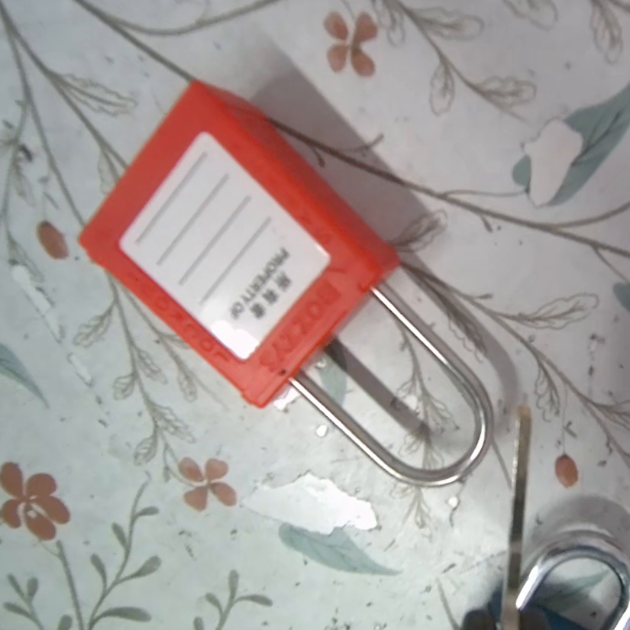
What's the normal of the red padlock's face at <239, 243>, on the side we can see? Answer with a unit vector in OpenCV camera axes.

x=-0.34, y=0.20, z=-0.92

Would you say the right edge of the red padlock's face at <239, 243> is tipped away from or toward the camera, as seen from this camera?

Toward

